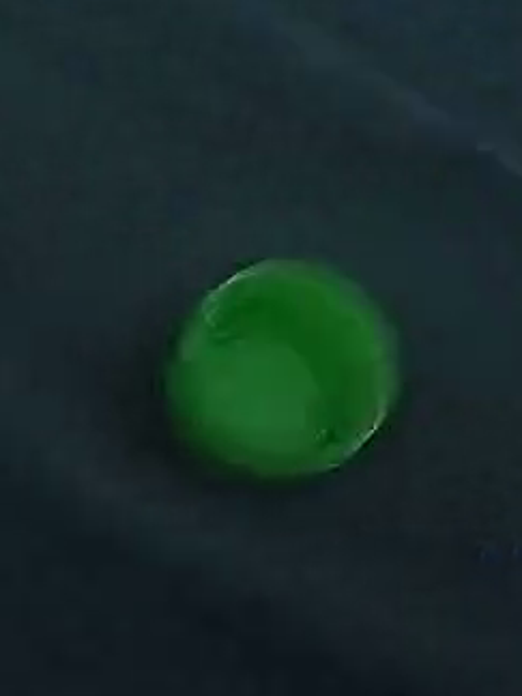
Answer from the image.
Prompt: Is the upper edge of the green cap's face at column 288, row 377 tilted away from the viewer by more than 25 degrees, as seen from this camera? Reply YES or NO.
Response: NO

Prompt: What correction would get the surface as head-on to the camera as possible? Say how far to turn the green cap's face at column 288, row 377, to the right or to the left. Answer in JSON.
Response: {"turn": "left", "degrees": 18}

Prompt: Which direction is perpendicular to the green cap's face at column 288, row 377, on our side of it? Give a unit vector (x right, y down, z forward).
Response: [0.28, -0.29, -0.91]

